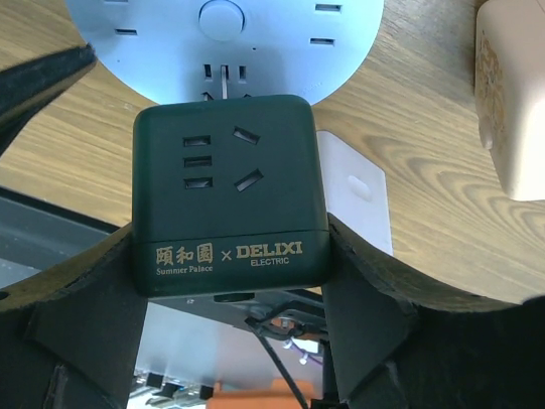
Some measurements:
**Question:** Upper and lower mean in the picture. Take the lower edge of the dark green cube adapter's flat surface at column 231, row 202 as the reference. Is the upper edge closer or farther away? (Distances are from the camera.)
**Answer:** farther away

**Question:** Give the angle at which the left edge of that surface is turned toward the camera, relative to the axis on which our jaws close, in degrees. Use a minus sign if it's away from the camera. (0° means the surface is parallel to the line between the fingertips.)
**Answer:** -2

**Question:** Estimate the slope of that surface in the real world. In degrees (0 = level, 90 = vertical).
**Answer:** 66 deg

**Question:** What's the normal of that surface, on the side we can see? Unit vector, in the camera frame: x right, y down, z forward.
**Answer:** x=0.02, y=-0.16, z=-0.99

